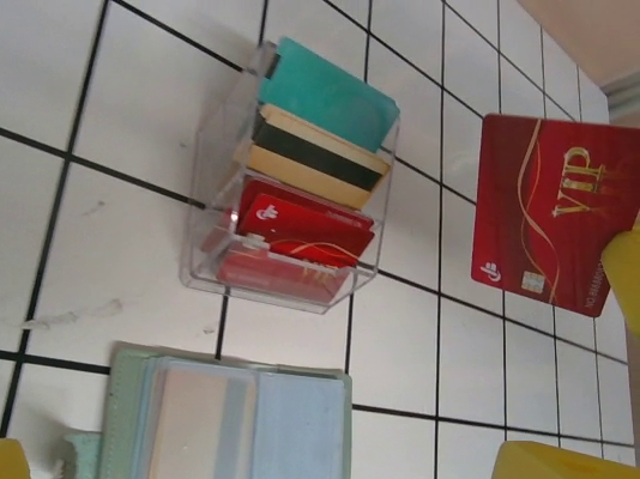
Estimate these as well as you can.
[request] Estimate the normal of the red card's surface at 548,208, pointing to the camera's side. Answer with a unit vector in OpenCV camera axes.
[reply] (-0.51, 0.51, -0.70)
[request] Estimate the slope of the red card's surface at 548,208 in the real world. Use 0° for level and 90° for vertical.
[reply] 87°
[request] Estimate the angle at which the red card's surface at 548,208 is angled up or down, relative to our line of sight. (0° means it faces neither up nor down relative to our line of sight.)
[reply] down by 28°
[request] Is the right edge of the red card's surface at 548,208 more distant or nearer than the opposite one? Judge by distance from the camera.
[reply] nearer
